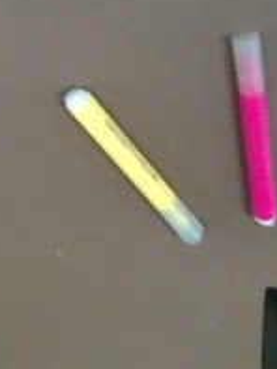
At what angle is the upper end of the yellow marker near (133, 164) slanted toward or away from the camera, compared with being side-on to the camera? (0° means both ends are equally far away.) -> 32 degrees toward the camera.
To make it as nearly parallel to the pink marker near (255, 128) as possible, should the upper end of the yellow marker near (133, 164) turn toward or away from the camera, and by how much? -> Turn it 1 degree toward the camera.
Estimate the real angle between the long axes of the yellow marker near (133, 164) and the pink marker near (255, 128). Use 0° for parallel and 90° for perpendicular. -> 25 degrees.
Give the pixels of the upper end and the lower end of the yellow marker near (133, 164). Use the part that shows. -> (69, 91) and (200, 240)
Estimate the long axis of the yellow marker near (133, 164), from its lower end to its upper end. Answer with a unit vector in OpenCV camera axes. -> [-0.56, -0.62, -0.55]
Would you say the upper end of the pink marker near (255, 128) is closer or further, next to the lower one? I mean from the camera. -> Closer.
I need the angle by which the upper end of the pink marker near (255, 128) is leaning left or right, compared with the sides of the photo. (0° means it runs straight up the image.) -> 7 degrees left.
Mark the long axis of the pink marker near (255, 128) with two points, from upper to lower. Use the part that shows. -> (244, 32) and (266, 226)
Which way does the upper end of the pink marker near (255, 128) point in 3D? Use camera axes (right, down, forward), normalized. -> [-0.16, -0.81, -0.57]
